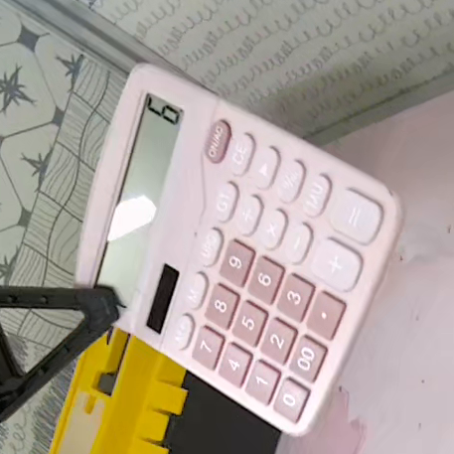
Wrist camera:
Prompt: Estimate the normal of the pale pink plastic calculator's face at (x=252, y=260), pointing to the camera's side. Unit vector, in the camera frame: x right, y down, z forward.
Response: [-0.50, -0.03, -0.86]

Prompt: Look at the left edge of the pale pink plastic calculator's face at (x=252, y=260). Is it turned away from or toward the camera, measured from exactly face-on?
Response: away

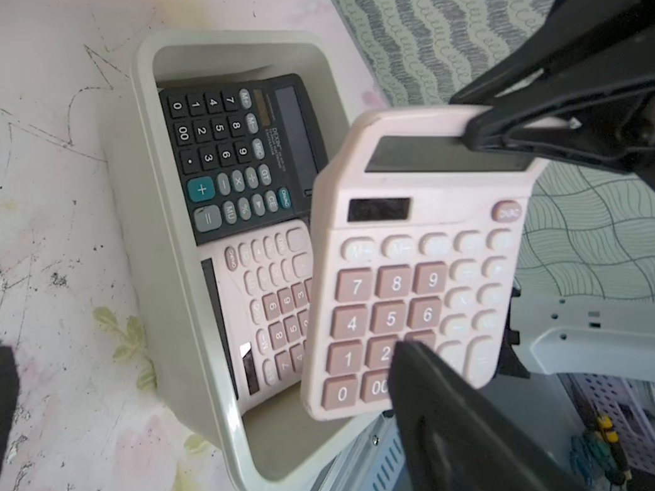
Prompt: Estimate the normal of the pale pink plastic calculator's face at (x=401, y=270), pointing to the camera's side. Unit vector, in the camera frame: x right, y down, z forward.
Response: [0.49, 0.38, -0.78]

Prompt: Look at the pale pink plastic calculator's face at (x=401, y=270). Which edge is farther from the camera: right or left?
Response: right

